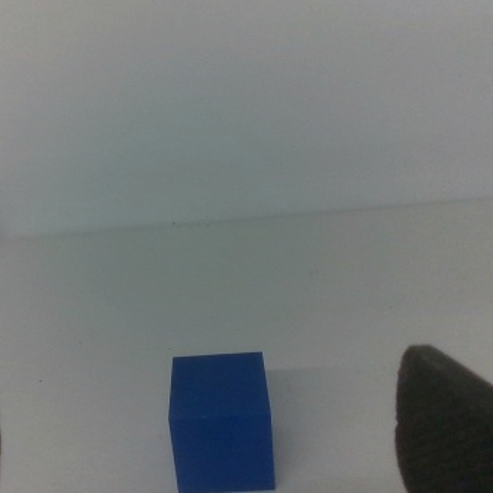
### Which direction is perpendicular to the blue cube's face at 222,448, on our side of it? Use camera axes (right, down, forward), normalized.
x=0.12, y=0.47, z=-0.88

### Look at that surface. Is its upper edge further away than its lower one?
nope

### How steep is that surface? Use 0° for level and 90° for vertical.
89 degrees

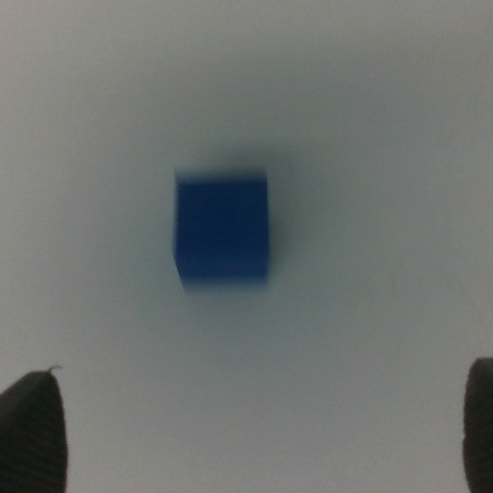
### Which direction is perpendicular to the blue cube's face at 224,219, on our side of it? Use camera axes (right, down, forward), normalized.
x=-0.03, y=-0.34, z=-0.94

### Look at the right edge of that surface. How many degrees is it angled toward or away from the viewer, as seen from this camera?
4 degrees toward the viewer

